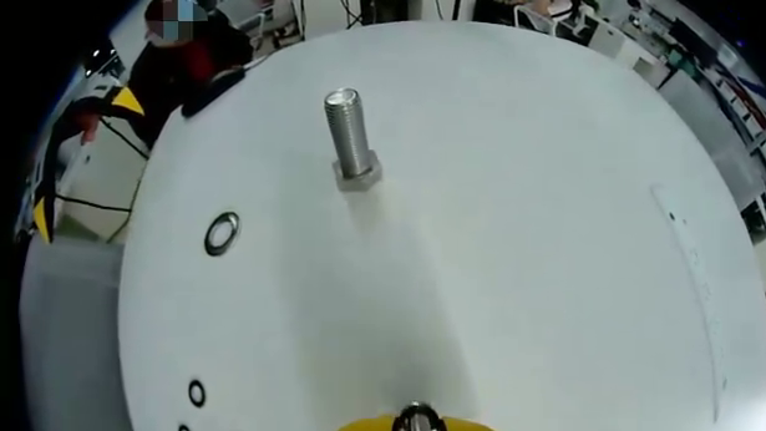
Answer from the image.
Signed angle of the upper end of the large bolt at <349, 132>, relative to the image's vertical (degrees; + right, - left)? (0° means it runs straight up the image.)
-12
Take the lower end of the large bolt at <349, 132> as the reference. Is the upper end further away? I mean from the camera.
No.
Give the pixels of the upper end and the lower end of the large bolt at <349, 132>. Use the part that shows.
<340, 88> and <358, 177>
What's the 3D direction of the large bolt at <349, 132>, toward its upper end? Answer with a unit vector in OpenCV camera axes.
[-0.08, -0.57, -0.82]
